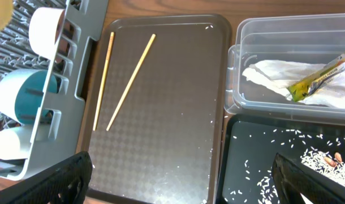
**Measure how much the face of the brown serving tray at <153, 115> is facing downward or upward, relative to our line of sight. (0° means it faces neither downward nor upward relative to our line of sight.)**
7 deg upward

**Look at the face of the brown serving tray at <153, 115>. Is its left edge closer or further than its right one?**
Further

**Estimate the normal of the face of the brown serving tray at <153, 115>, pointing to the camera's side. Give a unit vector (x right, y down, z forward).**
x=-0.27, y=-0.19, z=-0.94

